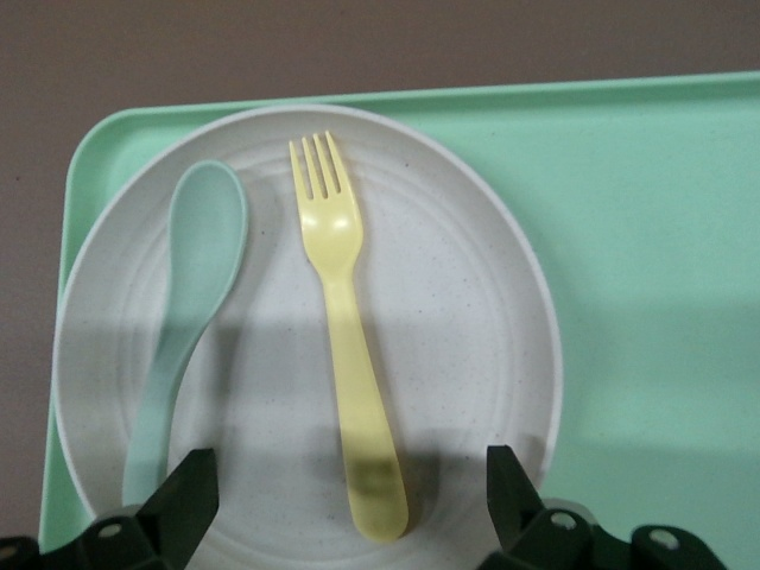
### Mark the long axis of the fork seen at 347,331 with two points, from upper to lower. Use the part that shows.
311,134 and 386,542

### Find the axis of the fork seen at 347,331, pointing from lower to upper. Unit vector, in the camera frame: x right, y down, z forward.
(-0.19, -0.98, 0.11)

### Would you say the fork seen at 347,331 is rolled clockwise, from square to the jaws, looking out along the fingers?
No

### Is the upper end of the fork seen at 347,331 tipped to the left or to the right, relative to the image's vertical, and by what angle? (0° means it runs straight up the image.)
To the left by 10°

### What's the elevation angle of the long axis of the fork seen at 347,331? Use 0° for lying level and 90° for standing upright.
0°

